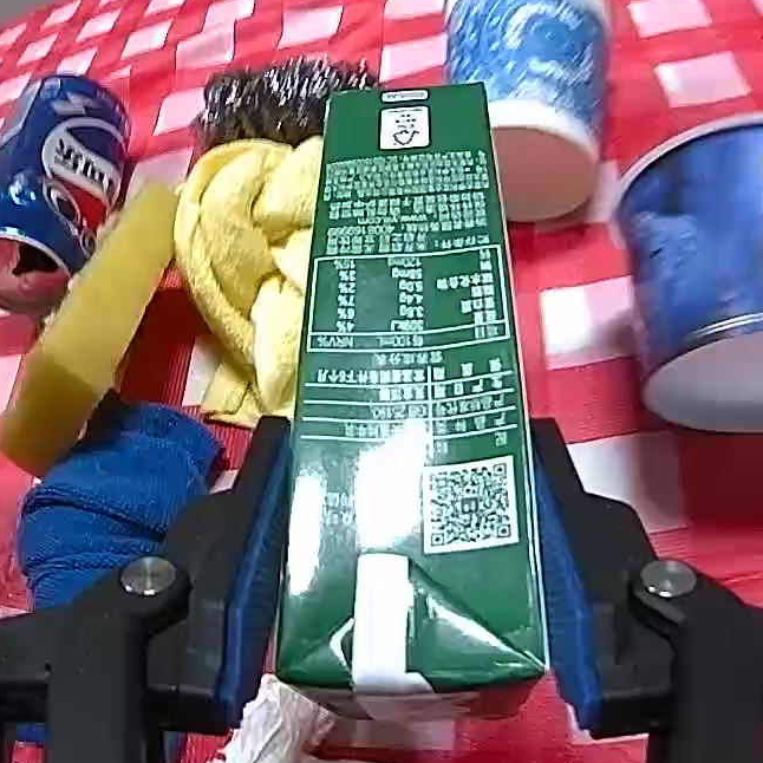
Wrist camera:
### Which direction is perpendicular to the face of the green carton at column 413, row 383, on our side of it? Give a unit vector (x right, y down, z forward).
x=-0.13, y=-0.50, z=-0.86

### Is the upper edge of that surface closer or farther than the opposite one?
Farther.

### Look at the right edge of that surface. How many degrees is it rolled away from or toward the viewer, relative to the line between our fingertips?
Toward the viewer by 6°.

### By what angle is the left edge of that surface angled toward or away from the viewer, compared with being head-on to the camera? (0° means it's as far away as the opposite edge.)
Away from the viewer by 6°.

